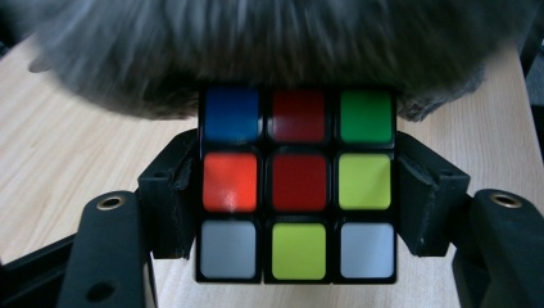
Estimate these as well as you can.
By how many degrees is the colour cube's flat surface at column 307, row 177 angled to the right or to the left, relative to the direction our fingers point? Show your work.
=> Normal (right, down, forward): (-0.02, -0.08, -1.00)
Fingers: (0.00, -0.30, 0.95)
Result: 1 deg left.
